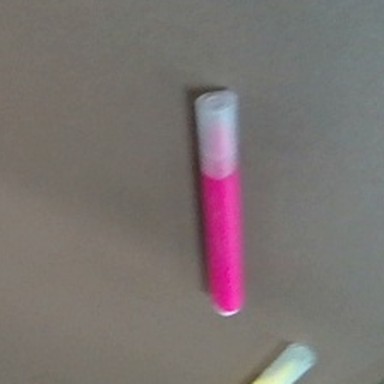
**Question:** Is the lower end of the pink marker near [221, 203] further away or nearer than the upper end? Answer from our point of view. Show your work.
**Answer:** Ends: lower [226, 314]; upper [215, 91]
Axis, upper to lower (right, down, forward): [0.06, 0.74, 0.67]
Result: further away

